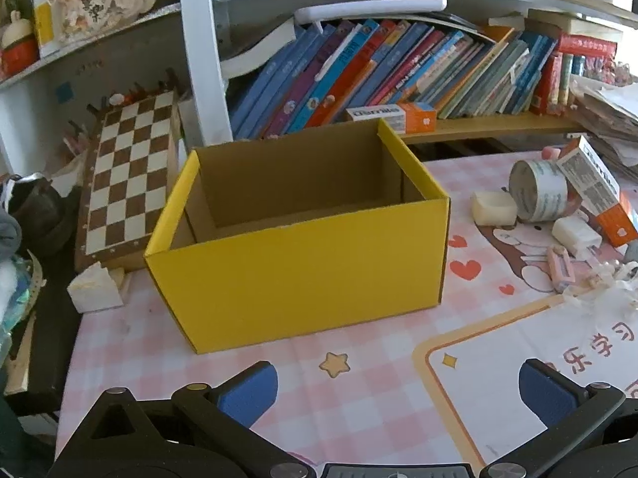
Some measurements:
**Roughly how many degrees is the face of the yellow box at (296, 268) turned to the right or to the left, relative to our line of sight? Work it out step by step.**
Normal (right, down, forward): [0.12, 0.57, -0.82]
Result: 6° right.

